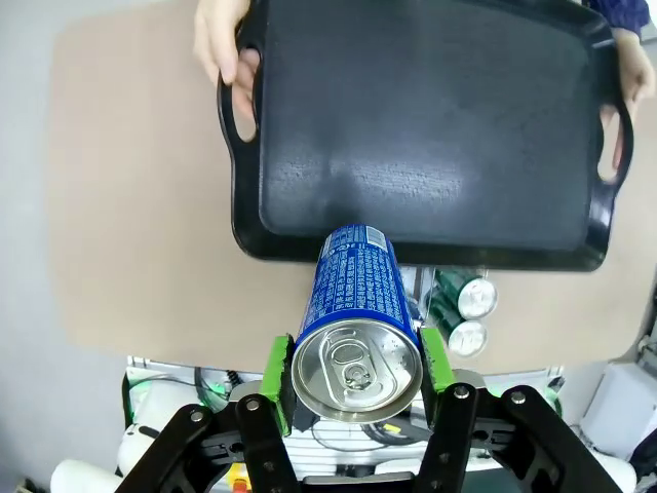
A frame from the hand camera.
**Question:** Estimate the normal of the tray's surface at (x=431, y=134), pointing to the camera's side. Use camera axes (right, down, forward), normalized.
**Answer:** x=0.01, y=0.22, z=-0.98

